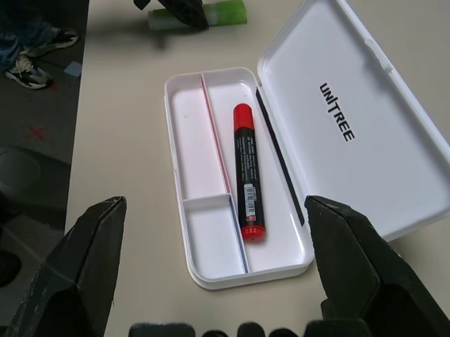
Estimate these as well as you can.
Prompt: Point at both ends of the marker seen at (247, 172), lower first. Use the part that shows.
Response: (251, 240) and (242, 103)

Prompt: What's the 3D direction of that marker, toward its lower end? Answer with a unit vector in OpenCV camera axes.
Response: x=0.03, y=0.84, z=-0.55

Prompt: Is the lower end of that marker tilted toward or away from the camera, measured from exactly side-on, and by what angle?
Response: Toward the camera by 34°.

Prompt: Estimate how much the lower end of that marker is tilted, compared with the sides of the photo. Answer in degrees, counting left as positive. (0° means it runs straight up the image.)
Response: -4

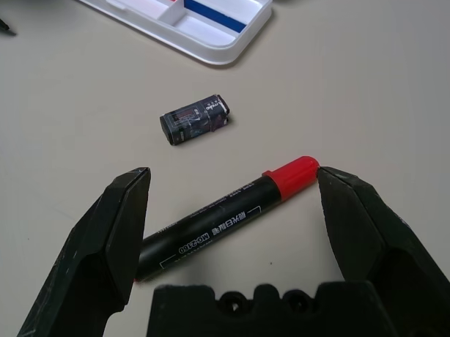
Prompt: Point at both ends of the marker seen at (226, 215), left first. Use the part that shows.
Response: (130, 268) and (318, 163)

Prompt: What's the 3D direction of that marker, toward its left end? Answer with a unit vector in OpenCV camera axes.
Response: x=-0.86, y=0.44, z=-0.27

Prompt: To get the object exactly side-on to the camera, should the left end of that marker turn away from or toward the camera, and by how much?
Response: Turn it away from the camera by 13°.

